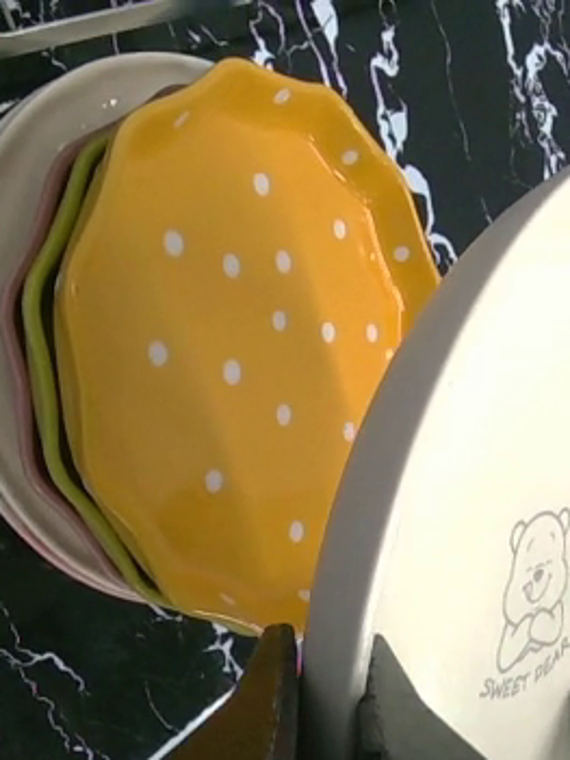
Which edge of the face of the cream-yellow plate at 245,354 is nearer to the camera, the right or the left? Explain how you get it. Normal (right, down, forward): x=0.74, y=-0.03, z=-0.67
Result: Left
